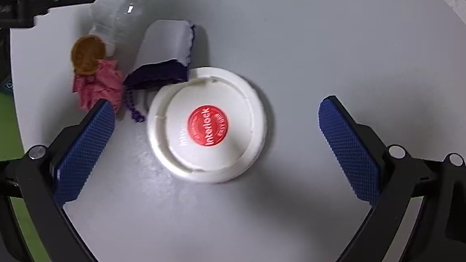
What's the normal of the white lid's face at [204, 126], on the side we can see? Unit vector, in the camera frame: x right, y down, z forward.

[-0.13, -0.07, -0.99]

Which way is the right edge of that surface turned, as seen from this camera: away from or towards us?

Towards.

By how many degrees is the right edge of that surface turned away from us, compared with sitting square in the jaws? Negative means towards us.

-12

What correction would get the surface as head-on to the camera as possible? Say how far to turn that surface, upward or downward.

Turn it 6° down.

